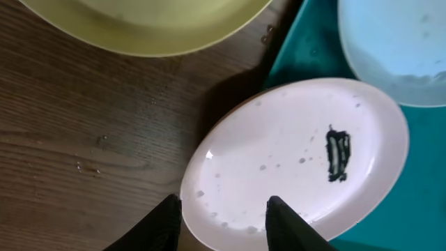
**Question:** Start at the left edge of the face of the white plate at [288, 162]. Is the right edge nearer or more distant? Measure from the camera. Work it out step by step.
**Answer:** Normal (right, down, forward): x=0.14, y=0.47, z=-0.87
Result: More distant.

